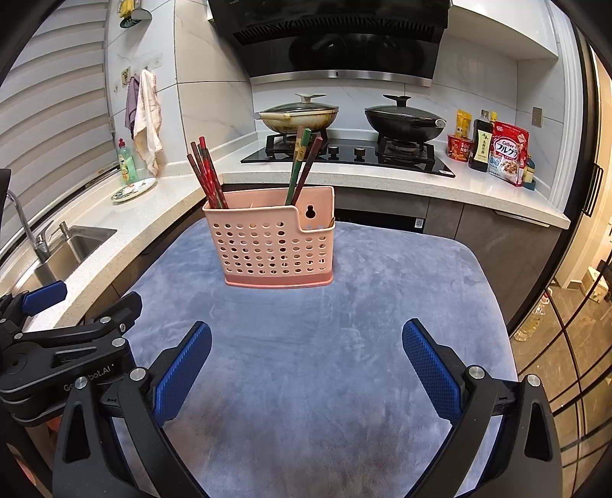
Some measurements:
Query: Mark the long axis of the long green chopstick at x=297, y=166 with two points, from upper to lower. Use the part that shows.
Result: x=308, y=128 and x=286, y=205
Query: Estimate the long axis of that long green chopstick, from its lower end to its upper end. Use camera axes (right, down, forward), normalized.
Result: [0.26, -0.73, -0.63]
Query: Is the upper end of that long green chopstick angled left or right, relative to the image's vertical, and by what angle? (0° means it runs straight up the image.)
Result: Right by 16 degrees.
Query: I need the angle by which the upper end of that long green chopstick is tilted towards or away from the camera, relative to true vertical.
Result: Towards by 5 degrees.
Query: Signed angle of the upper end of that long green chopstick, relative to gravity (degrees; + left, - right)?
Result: -17
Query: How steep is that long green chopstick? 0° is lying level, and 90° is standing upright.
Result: 72 degrees.
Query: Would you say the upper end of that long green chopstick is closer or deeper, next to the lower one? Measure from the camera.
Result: Closer.
